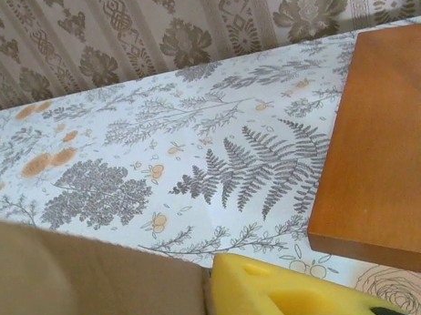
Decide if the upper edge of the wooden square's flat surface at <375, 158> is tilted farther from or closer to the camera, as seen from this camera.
Farther

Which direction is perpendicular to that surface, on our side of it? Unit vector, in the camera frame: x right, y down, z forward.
[-0.31, -0.69, -0.65]

